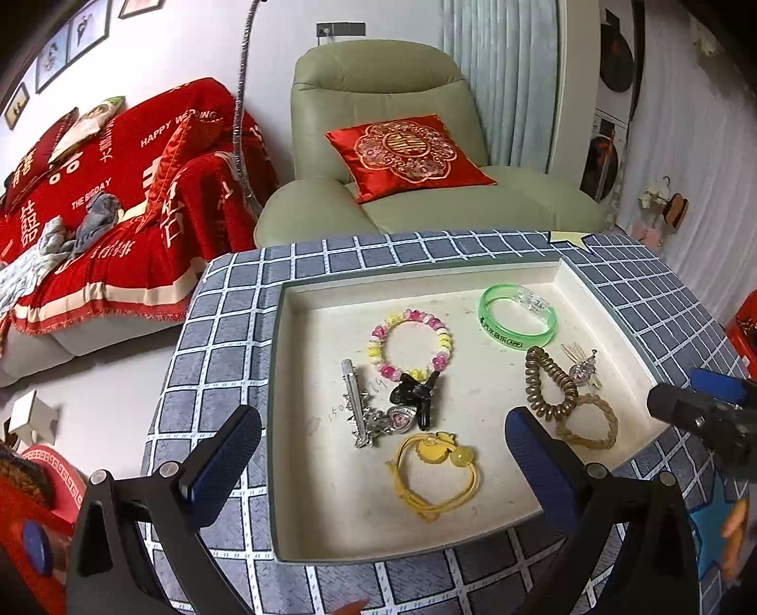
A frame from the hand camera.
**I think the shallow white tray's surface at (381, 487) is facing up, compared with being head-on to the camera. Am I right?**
Yes.

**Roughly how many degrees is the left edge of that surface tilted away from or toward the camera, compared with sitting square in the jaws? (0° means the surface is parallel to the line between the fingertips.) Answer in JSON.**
{"direction": "away", "degrees": 3}

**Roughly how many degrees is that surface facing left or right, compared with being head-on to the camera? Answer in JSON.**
{"direction": "left", "degrees": 2}

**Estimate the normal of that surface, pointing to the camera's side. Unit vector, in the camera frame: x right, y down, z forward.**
[-0.04, -0.75, -0.66]

